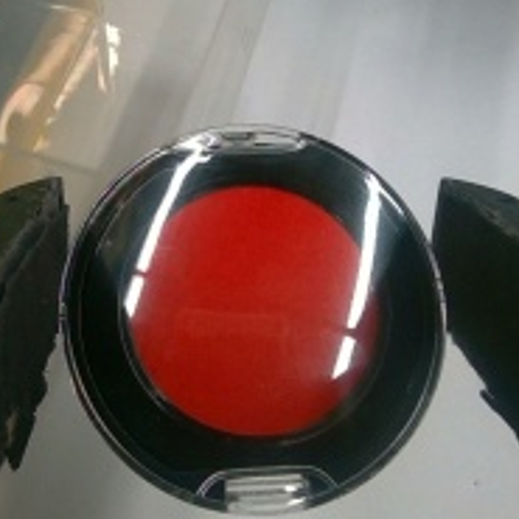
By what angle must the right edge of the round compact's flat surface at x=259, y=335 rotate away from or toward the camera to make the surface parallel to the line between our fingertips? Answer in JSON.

{"turn": "toward", "degrees": 1}

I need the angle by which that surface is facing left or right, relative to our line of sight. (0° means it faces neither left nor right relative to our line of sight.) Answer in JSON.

{"direction": "right", "degrees": 6}

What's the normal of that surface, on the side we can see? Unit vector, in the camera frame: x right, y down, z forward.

x=0.11, y=-0.20, z=-0.97

